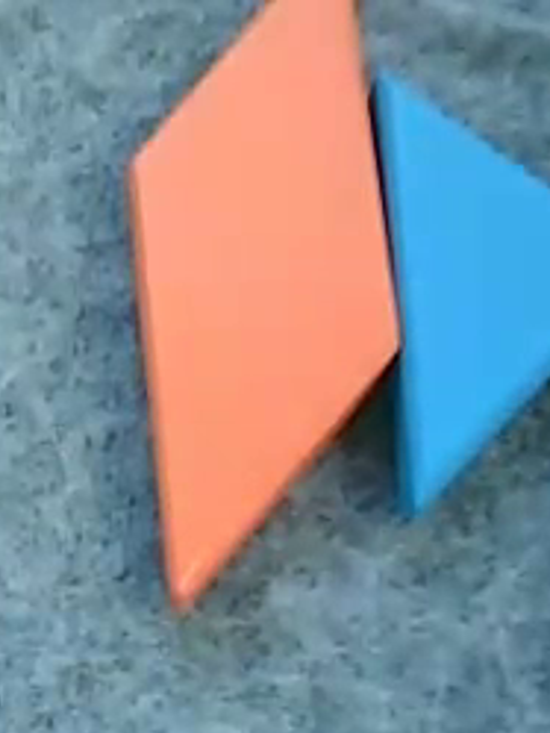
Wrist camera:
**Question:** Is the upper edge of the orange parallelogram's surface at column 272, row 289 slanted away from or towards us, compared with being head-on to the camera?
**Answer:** away

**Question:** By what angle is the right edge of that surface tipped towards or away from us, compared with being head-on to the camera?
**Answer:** away by 4°

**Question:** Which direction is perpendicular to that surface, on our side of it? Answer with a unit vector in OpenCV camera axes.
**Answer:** x=0.07, y=-0.41, z=-0.91

